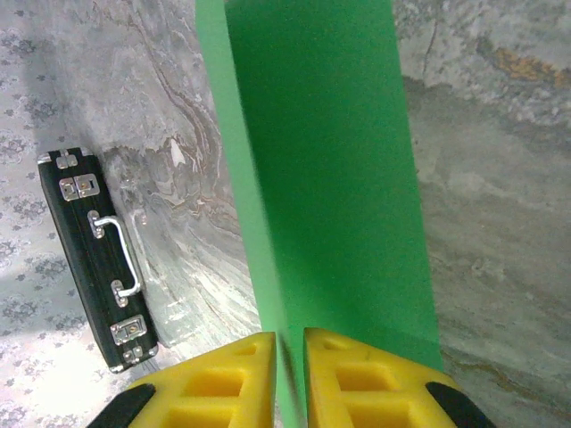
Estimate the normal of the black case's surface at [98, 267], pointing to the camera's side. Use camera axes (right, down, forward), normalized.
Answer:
x=0.41, y=-0.03, z=-0.91
